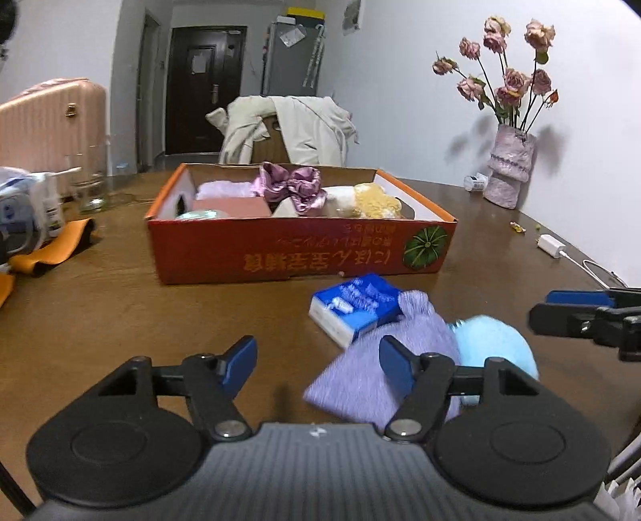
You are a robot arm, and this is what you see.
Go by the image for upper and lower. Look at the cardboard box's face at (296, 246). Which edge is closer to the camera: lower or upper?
The upper edge

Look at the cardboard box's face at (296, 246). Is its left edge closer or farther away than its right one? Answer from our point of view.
Closer

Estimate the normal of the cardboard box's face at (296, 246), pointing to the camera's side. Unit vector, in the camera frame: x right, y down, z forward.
x=0.25, y=0.56, z=-0.79

